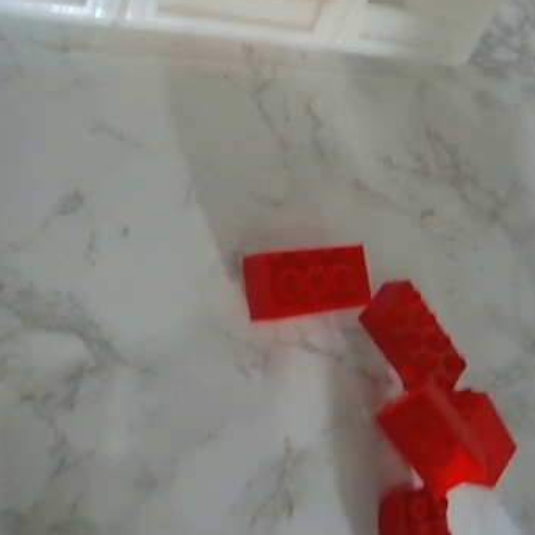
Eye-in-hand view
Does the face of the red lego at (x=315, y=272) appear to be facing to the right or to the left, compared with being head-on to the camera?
right
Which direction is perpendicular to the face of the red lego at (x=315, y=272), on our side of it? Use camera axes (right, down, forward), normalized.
(0.56, -0.08, -0.83)
